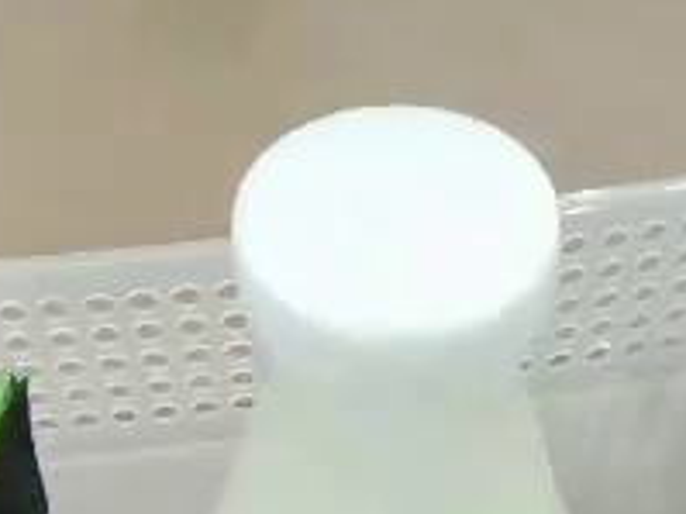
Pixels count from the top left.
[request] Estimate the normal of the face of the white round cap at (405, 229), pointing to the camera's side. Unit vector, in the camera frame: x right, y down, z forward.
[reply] [0.00, -0.68, -0.74]
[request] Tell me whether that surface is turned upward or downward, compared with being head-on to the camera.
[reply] Up.
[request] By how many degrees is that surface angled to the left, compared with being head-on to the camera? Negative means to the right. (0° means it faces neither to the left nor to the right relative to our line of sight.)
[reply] -2
